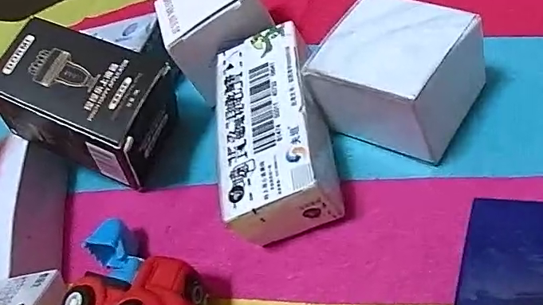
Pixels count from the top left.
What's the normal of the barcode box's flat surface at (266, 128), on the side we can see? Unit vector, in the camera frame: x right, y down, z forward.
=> [-0.45, -0.48, -0.75]
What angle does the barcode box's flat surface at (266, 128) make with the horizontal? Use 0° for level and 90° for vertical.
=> 3°
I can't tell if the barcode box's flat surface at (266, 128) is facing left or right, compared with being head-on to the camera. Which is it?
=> left
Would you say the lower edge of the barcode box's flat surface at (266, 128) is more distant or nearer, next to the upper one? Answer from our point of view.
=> nearer
